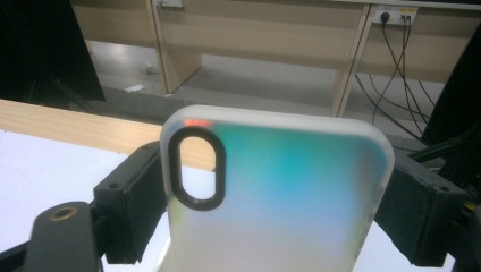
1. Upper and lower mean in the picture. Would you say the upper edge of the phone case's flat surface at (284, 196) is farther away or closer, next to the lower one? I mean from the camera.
closer
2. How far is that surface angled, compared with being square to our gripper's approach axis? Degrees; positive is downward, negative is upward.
7
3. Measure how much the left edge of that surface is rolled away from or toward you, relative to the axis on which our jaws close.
4° away from me
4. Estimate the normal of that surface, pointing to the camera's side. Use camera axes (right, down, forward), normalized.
[-0.07, 0.42, -0.90]
